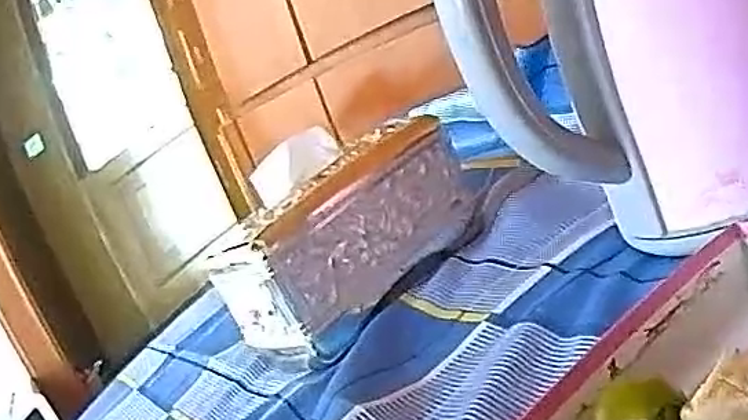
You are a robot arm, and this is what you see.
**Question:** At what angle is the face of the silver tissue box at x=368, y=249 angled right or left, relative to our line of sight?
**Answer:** 28° right

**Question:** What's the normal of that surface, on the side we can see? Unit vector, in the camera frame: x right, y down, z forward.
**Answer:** (0.48, -0.10, -0.87)

